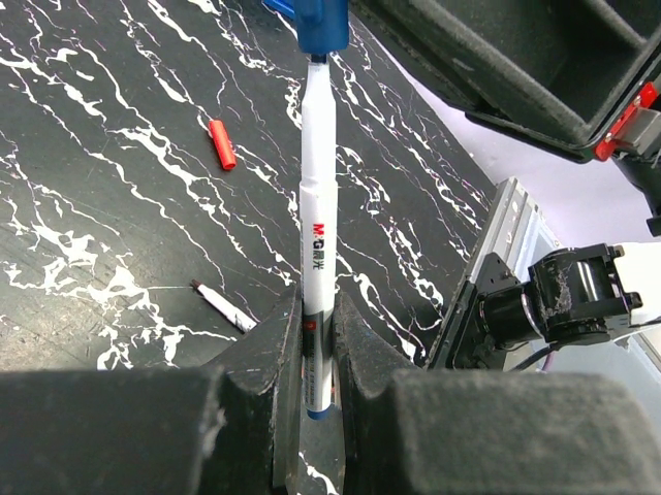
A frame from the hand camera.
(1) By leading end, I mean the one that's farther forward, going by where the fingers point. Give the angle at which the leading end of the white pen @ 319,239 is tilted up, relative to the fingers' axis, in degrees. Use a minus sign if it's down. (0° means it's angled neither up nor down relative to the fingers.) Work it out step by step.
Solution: Ends: upper 320,55; lower 318,419
Axis, lower to upper (right, down, forward): [0.02, -0.87, -0.50]
Fingers: [0.00, -0.76, 0.65]
Result: 70
